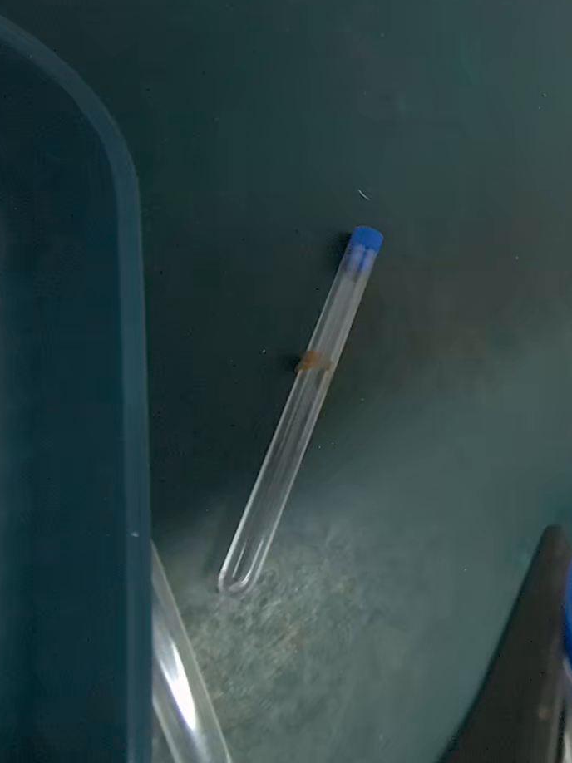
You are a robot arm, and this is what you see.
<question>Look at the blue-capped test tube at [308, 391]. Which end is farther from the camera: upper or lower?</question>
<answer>upper</answer>
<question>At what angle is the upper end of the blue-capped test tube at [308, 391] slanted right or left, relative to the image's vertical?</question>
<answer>20° right</answer>
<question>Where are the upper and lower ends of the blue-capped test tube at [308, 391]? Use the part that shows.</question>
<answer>[368, 226] and [234, 593]</answer>
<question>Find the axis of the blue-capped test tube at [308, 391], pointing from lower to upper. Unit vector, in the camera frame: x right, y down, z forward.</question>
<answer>(0.30, -0.94, 0.18)</answer>
